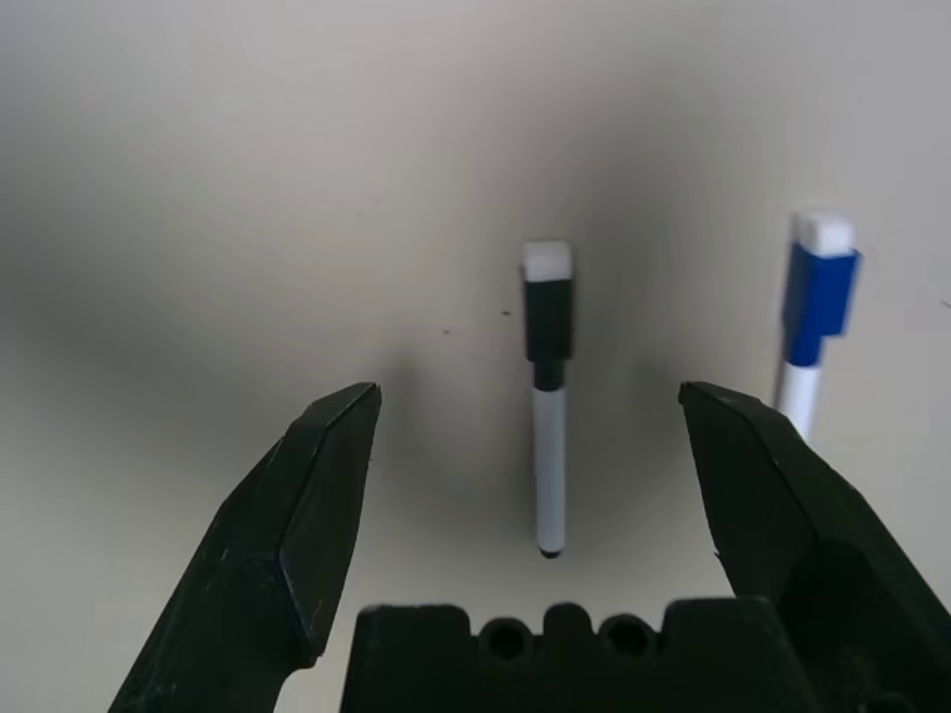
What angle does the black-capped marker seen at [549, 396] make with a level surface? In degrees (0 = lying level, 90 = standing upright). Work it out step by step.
Ends: upper [548, 241]; lower [549, 557]
Axis, lower to upper (right, down, forward): x=-0.08, y=-0.82, z=-0.57
Up: x=-0.01, y=0.50, z=-0.87
Result: 5°
